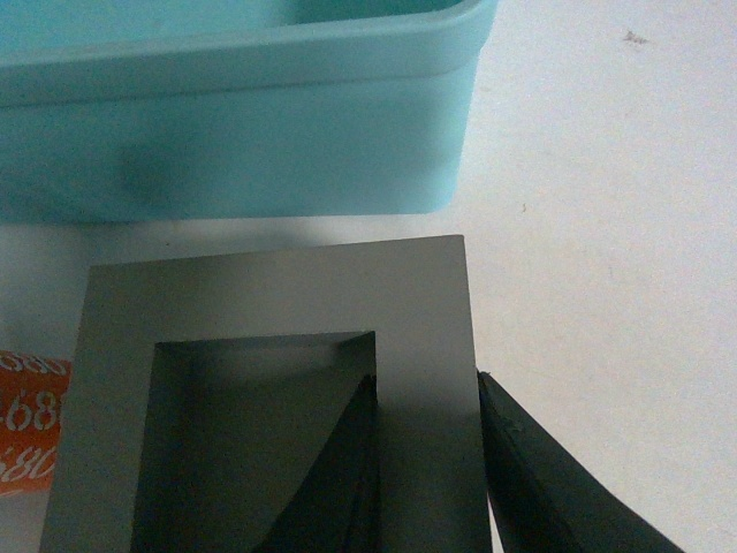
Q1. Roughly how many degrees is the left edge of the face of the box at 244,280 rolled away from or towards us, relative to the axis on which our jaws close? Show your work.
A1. Normal (right, down, forward): [-0.13, -0.30, -0.94]
Line between the fingertips: [1.00, 0.02, 0.00]
Result: 8° away

